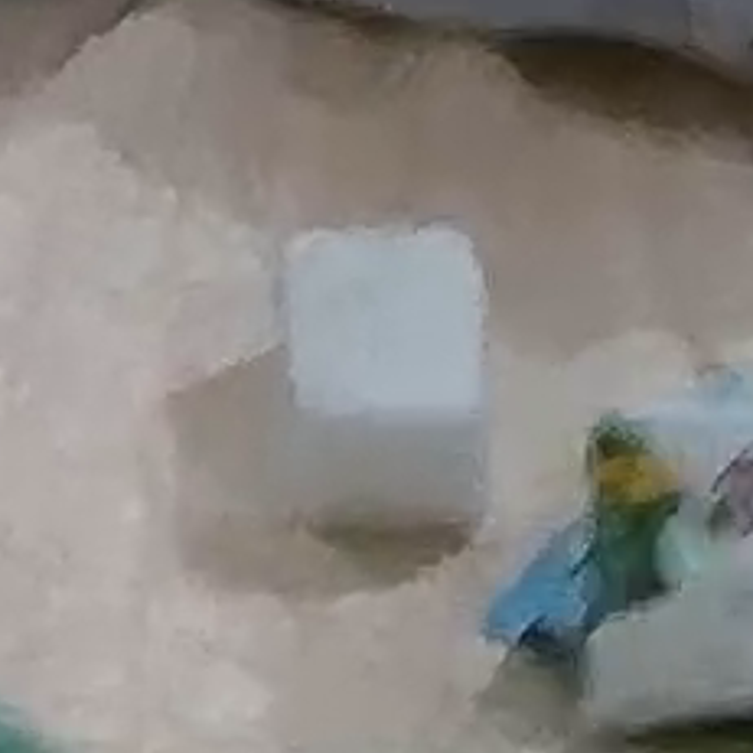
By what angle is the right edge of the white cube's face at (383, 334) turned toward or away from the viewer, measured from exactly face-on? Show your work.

Normal (right, down, forward): x=0.01, y=-0.73, z=-0.68
Result: 1° away

